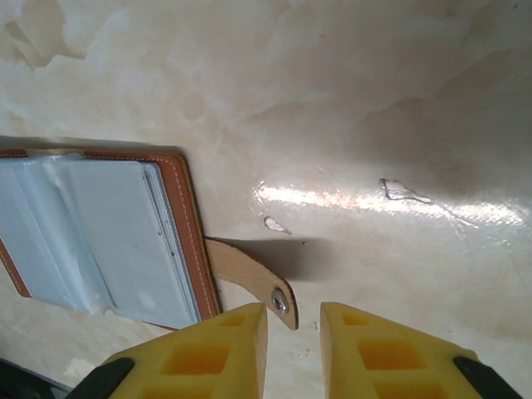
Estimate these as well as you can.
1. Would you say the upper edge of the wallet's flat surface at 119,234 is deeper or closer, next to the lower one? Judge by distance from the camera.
Closer
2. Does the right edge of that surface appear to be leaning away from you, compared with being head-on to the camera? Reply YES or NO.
NO
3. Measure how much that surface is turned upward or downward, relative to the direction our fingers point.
2° downward
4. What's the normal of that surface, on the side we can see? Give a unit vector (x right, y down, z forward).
x=-0.39, y=0.47, z=-0.79
